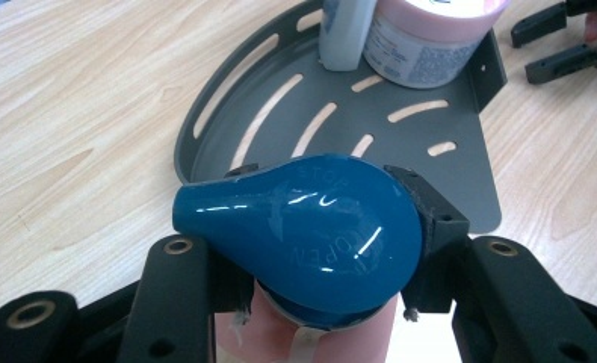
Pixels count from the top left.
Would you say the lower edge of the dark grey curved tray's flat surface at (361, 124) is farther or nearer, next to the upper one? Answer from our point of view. Nearer.
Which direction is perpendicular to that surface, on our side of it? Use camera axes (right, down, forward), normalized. [0.05, -0.41, -0.91]
